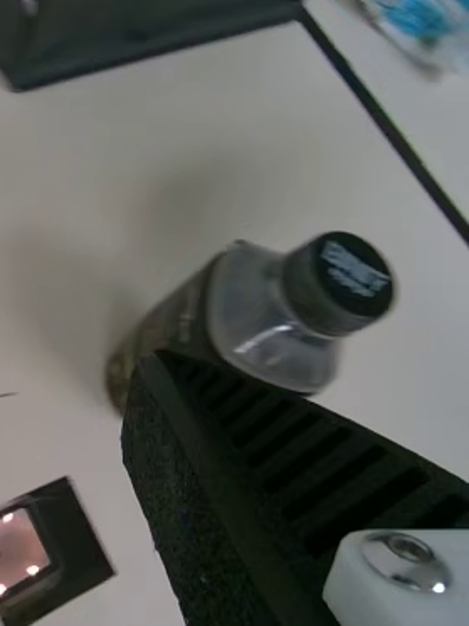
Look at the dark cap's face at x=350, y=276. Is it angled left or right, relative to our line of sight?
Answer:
right
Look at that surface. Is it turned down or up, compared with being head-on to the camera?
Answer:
up
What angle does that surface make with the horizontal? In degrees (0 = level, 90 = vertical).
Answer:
4 deg
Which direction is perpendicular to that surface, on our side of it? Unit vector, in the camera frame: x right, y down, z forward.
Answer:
(0.50, -0.37, -0.78)
